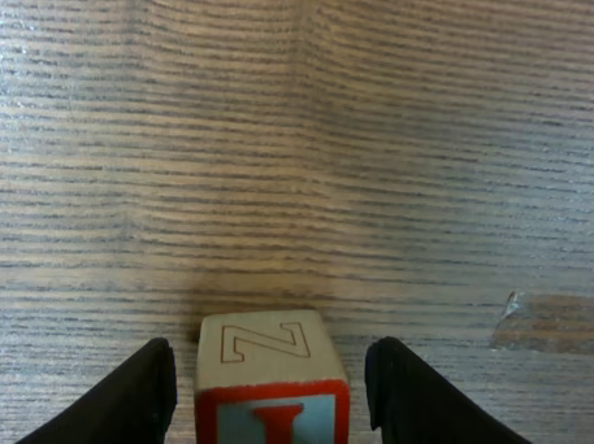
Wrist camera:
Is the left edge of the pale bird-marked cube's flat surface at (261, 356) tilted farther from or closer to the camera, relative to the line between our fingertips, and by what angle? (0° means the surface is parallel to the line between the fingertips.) 0 deg.
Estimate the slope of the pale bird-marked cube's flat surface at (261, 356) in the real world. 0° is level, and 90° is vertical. 84 deg.
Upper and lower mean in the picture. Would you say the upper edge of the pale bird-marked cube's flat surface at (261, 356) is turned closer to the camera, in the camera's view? No.
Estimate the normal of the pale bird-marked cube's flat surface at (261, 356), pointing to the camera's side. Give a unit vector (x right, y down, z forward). [0.02, -0.95, -0.32]
